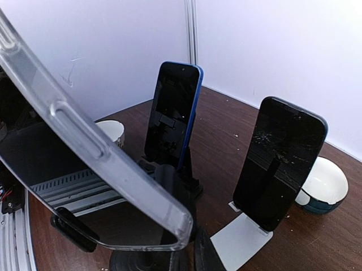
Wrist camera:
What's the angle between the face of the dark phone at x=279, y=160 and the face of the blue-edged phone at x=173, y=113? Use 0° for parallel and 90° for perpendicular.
19 deg
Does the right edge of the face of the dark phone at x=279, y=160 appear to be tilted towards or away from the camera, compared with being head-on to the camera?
towards
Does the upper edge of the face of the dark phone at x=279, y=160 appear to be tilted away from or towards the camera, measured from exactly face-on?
towards
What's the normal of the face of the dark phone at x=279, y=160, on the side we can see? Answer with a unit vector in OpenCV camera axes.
(-0.82, 0.19, -0.54)
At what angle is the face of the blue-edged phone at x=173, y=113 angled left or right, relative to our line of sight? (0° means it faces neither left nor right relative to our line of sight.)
left by 40 deg
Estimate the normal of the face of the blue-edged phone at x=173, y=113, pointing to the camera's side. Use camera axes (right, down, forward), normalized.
(-0.61, 0.11, -0.78)
